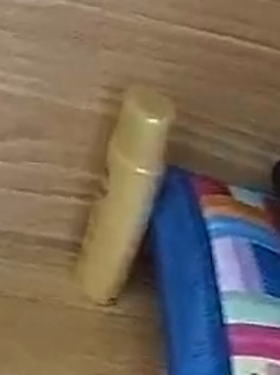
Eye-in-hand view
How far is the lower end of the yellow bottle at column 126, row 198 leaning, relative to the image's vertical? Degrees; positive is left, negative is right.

16

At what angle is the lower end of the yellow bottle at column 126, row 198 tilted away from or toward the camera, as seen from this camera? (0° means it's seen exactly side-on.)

Away from the camera by 27 deg

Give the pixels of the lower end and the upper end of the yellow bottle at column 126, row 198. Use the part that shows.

column 93, row 304 and column 154, row 91

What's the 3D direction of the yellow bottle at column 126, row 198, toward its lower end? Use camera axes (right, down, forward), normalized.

[-0.26, 0.86, 0.44]

